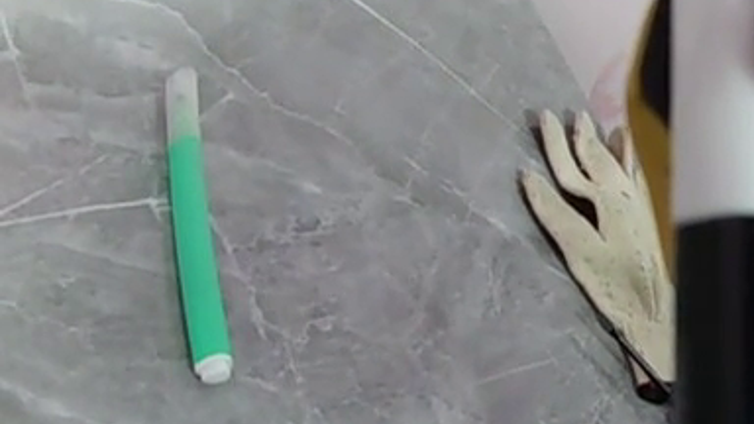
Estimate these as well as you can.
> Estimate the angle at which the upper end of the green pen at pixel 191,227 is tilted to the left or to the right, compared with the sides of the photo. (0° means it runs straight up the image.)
6 degrees left
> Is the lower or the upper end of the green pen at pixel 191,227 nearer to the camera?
lower
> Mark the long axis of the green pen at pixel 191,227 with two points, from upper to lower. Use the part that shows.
182,68 and 215,385
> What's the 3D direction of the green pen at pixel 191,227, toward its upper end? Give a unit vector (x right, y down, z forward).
[-0.23, -0.84, 0.49]
